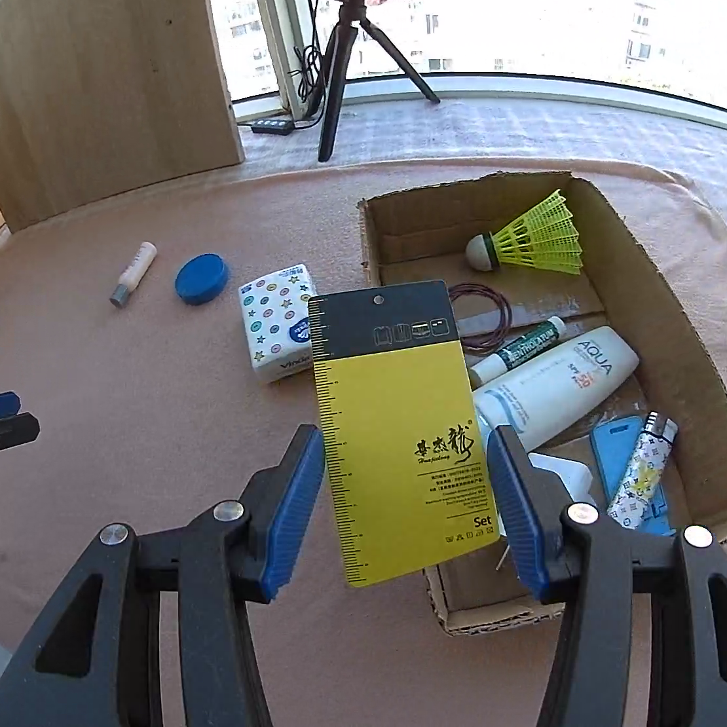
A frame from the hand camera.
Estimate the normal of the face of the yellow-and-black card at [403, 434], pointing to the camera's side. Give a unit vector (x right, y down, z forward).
[-0.08, -0.24, -0.97]
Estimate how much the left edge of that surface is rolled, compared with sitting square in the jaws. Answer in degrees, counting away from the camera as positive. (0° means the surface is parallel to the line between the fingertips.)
-1
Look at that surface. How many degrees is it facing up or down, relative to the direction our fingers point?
34 degrees up
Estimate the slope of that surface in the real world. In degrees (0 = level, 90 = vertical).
17 degrees
